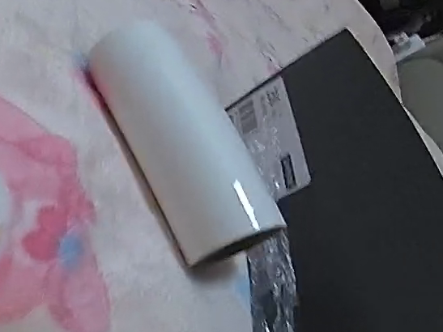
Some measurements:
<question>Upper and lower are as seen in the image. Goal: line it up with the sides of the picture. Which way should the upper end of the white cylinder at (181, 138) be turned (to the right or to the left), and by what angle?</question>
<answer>turn it to the right by 28°</answer>
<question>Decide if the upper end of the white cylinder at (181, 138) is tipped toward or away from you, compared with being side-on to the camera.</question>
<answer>away from me</answer>
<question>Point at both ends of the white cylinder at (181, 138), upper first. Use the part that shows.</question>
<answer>(117, 29) and (235, 252)</answer>
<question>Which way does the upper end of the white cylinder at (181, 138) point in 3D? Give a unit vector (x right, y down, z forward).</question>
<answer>x=-0.41, y=-0.88, z=0.22</answer>
